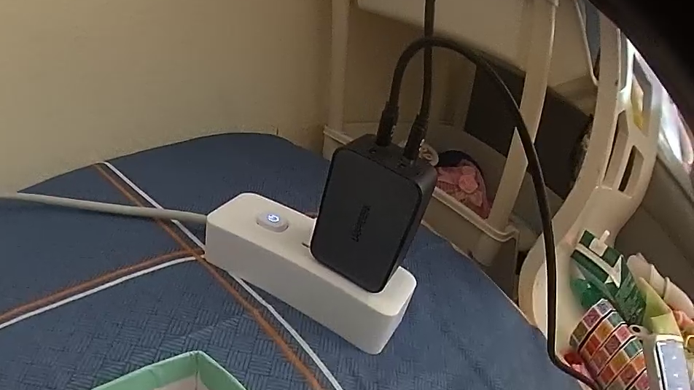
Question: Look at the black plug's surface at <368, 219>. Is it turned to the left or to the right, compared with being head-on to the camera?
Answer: To the left.

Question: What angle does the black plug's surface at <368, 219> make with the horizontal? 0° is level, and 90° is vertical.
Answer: 89 degrees.

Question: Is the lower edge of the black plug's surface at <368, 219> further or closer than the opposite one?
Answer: Further.

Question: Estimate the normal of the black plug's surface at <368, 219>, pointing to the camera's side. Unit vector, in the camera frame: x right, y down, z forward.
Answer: (-0.32, 0.32, -0.89)

